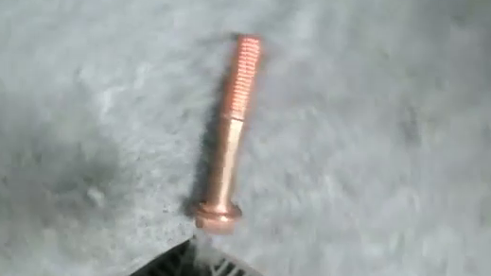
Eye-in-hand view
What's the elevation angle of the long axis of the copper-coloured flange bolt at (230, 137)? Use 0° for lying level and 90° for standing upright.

4 degrees

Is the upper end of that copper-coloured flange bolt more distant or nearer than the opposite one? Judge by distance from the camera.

nearer

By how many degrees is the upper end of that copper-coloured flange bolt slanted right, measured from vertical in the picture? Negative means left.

10

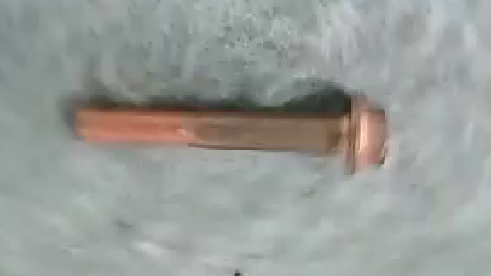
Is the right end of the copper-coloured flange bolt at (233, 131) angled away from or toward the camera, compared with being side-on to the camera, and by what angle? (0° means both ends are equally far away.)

0 degrees

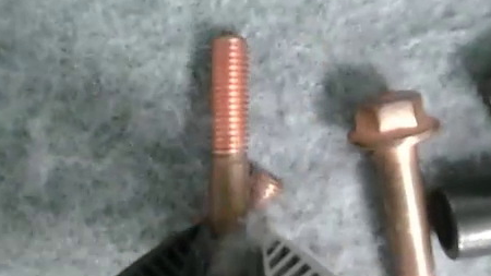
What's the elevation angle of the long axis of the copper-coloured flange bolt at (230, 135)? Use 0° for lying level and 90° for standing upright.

11 degrees

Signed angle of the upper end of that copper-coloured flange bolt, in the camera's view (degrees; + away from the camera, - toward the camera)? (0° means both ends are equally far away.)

2

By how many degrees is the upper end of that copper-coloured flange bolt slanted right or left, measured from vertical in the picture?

1 degree left

